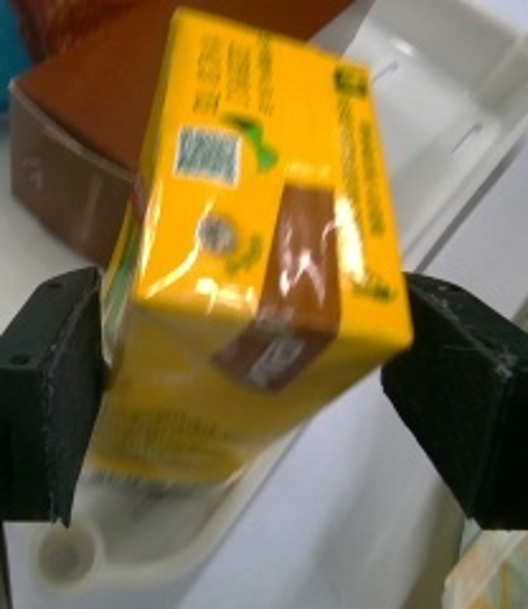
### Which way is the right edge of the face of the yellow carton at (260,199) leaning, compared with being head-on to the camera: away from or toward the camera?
Away.

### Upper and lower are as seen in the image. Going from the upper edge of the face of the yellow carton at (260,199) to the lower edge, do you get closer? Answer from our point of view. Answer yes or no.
Yes.

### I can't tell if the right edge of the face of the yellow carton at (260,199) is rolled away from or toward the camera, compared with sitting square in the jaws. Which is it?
Away.

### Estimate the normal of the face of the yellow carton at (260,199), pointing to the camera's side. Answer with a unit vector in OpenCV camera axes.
x=0.33, y=-0.46, z=-0.82

